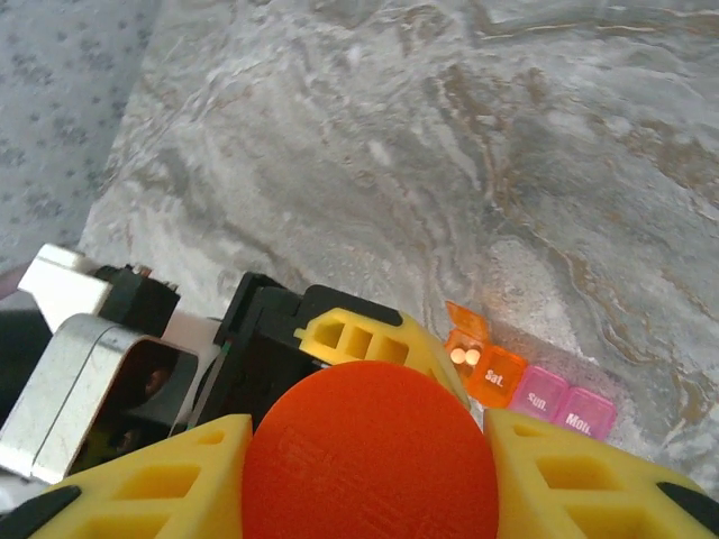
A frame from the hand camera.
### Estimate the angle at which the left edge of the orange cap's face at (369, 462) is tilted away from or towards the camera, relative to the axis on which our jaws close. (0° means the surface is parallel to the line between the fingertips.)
towards by 1 degree

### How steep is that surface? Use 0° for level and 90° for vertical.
32 degrees

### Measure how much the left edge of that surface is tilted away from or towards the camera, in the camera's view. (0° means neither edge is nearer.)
towards by 1 degree

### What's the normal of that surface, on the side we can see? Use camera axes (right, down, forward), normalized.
[0.00, -0.38, -0.92]

